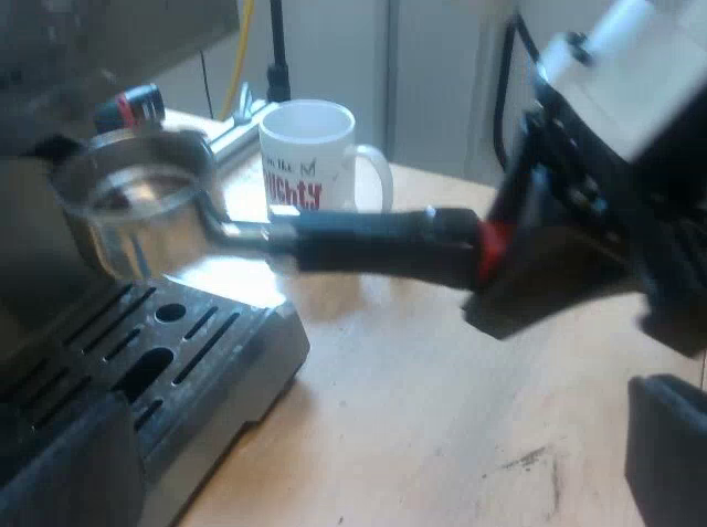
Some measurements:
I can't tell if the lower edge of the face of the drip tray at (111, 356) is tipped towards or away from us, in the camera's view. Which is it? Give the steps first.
Normal (right, down, forward): x=0.03, y=-0.80, z=-0.61
Result: Towards.
